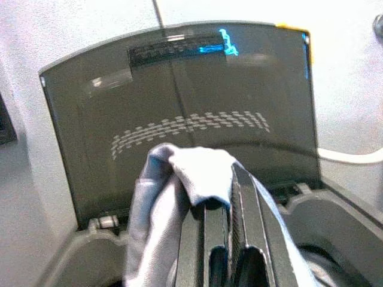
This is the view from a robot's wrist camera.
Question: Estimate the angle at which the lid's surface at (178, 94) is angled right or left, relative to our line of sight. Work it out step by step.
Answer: Normal (right, down, forward): (0.08, 0.22, -0.97)
Result: 2° right.

